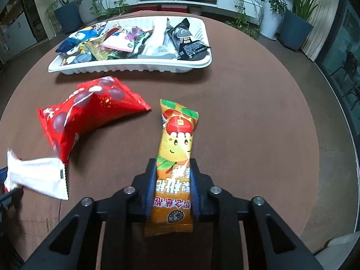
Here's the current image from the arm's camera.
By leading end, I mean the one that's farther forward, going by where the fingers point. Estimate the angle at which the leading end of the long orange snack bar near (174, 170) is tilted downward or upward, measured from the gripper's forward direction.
up by 53 degrees
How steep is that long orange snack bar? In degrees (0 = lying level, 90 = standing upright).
8 degrees
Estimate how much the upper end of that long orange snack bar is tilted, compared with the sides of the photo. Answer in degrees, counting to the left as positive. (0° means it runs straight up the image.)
-4
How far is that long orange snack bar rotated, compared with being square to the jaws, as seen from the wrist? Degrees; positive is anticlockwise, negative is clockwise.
-5
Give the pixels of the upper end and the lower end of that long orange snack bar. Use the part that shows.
(178, 100) and (168, 238)
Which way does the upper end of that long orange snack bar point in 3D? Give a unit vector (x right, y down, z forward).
x=0.05, y=-0.95, z=0.32
